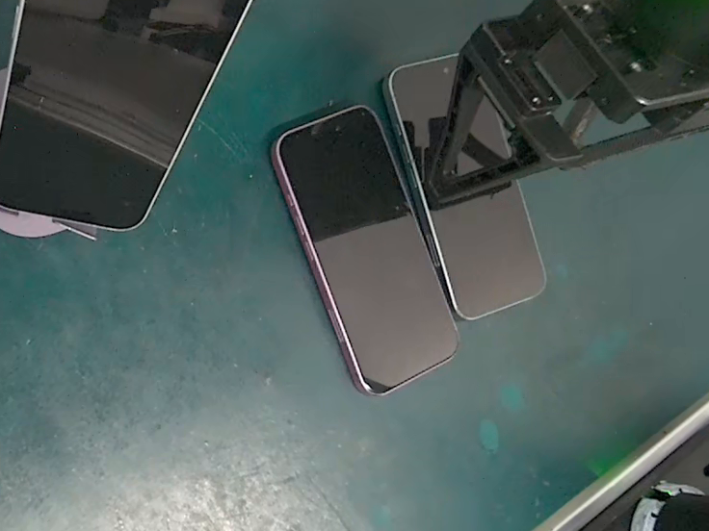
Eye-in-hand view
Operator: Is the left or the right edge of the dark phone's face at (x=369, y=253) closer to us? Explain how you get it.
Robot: Normal (right, down, forward): (0.57, -0.13, -0.81)
Result: the left edge
